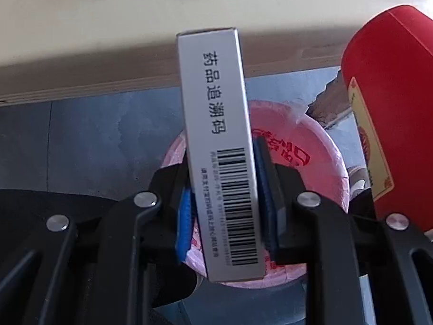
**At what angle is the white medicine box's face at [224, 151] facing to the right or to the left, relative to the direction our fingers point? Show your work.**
Normal (right, down, forward): (-0.07, 0.17, -0.98)
Fingers: (0.03, -0.54, 0.84)
Result: 2° left

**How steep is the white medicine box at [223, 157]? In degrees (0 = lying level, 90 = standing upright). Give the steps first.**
Ends: upper [209, 30]; lower [238, 282]
Axis, lower to upper (right, down, forward): (-0.11, -0.98, -0.16)
Up: (0.04, -0.16, -0.99)
Result: 18°

